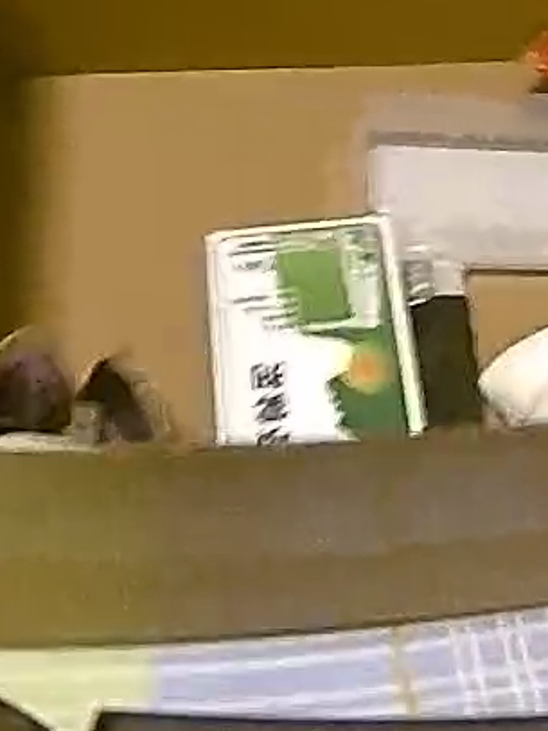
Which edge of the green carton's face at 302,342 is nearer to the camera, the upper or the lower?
Lower.

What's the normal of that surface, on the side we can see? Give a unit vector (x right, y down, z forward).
x=-0.07, y=-0.48, z=-0.88

